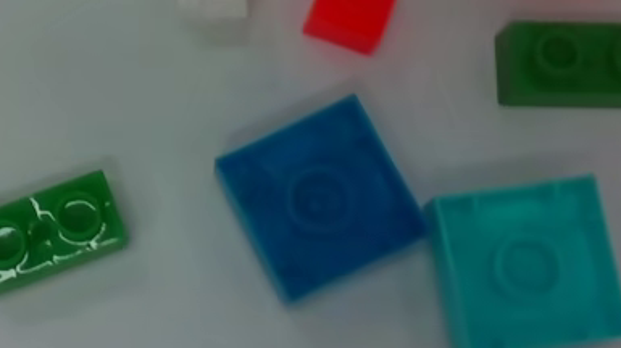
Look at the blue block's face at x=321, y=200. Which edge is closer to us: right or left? left
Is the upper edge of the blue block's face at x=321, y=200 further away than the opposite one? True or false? true
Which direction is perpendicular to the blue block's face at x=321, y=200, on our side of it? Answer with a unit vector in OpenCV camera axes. x=0.19, y=-0.22, z=-0.96
